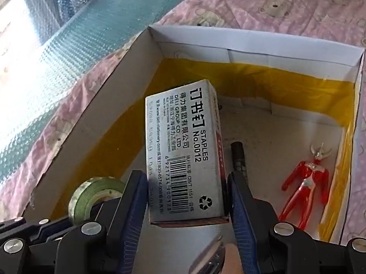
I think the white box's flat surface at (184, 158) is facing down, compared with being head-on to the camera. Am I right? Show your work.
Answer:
Normal (right, down, forward): (-0.38, -0.29, -0.88)
Result: No
